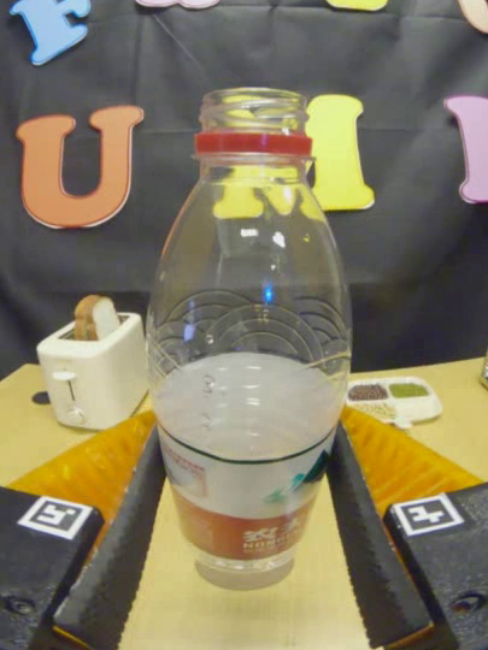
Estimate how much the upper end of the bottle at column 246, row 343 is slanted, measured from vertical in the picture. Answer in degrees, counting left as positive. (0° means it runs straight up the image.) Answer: -2
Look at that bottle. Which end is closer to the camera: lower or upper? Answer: upper
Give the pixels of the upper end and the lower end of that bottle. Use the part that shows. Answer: column 252, row 88 and column 238, row 588
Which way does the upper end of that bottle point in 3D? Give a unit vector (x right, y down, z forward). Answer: x=0.02, y=-0.97, z=-0.23
